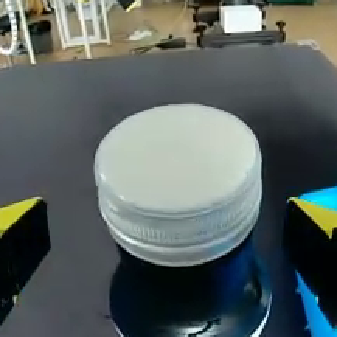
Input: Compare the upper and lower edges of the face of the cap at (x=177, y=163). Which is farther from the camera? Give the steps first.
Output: Normal (right, down, forward): (-0.12, -0.68, -0.73)
Result: upper
